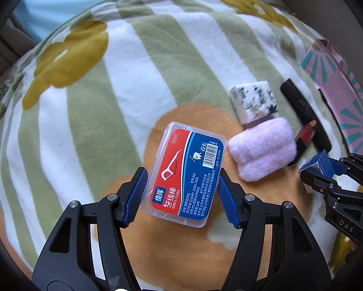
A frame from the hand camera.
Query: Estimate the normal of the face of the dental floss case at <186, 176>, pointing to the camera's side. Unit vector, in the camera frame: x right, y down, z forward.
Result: x=0.04, y=-0.30, z=-0.95
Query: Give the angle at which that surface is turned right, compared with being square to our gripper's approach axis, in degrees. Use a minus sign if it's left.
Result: 1
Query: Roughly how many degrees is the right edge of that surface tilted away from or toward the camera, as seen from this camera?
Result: 4 degrees away from the camera
